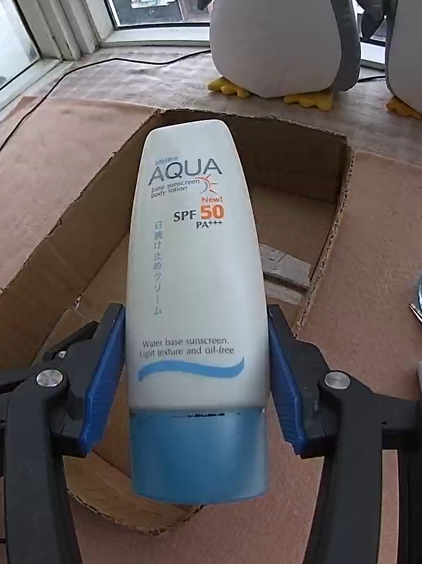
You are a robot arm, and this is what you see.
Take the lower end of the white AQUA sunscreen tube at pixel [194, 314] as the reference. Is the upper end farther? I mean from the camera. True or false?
True
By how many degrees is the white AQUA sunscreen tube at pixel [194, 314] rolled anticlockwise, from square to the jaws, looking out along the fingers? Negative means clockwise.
3
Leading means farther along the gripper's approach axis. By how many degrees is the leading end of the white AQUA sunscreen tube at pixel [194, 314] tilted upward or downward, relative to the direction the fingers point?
47 deg up
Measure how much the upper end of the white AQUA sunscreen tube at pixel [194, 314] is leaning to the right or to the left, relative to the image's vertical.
2 deg left
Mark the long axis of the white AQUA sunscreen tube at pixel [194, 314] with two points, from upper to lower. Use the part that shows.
[187, 121] and [202, 503]
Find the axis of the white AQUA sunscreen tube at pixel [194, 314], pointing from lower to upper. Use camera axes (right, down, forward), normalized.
x=-0.06, y=-0.95, z=0.31
